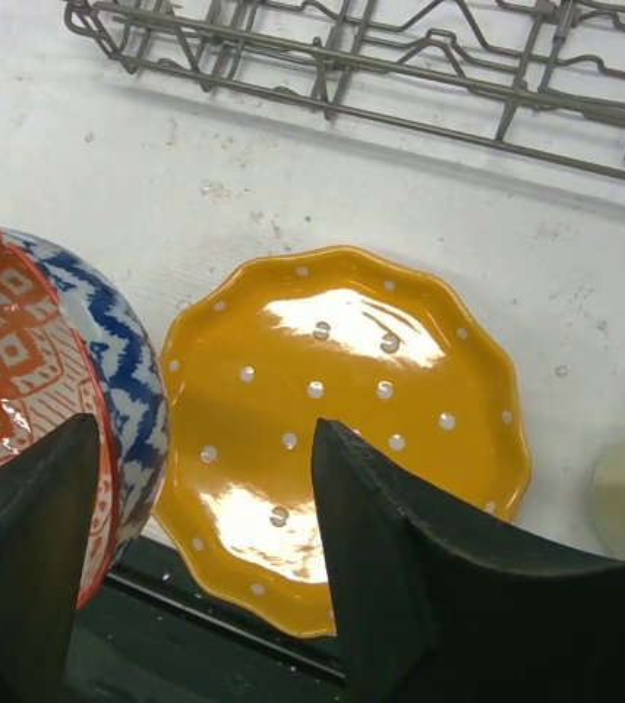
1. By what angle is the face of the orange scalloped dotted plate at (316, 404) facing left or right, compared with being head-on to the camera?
5 degrees left
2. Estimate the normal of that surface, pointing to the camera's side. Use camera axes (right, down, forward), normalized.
[-0.09, -0.10, -0.99]
